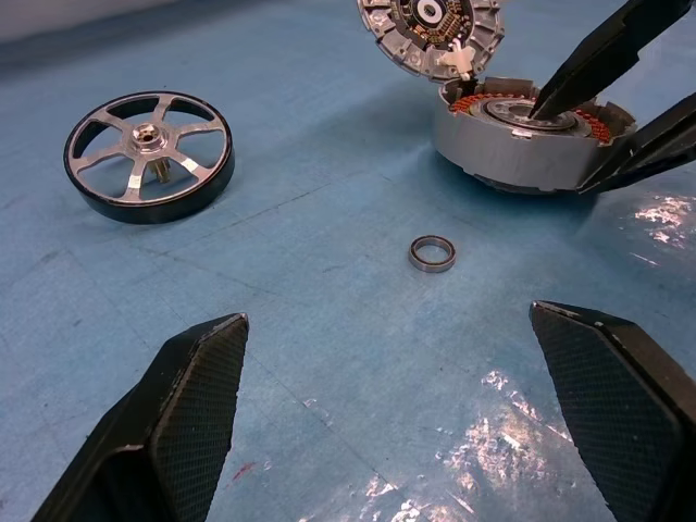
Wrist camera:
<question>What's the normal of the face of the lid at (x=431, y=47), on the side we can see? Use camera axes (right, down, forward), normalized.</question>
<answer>x=-0.02, y=0.15, z=-0.99</answer>
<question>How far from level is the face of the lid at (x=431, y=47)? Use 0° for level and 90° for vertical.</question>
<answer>53 degrees</answer>
